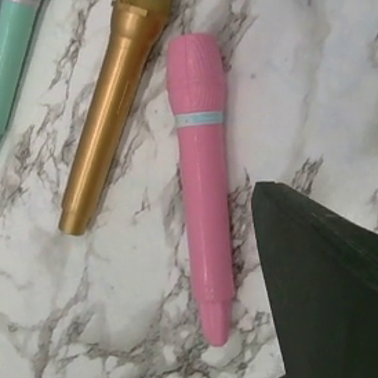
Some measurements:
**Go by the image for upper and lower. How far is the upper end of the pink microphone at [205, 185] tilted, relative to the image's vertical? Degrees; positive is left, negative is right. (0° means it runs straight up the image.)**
4

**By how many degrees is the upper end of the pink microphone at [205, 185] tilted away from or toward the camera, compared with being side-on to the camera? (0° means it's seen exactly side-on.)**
toward by 6 deg

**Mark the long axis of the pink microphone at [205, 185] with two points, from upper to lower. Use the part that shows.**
[195, 33] and [216, 345]

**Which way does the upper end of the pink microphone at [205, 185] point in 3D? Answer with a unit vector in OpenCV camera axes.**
x=-0.06, y=-0.99, z=-0.10

